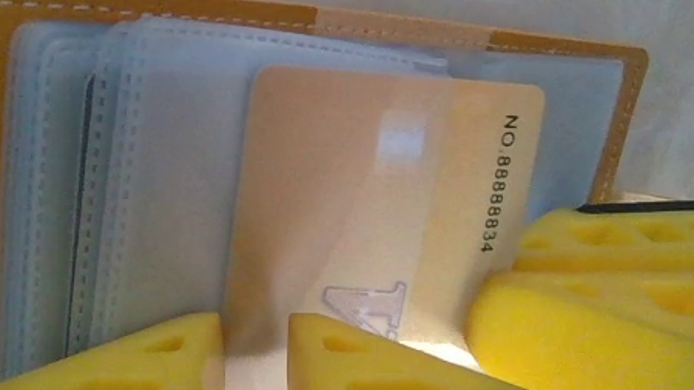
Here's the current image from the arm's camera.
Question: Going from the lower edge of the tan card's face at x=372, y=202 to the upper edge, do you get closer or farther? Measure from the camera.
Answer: closer

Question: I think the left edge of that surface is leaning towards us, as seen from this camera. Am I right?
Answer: yes

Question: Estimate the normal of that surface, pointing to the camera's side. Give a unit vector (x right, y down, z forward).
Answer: [0.53, 0.35, -0.77]

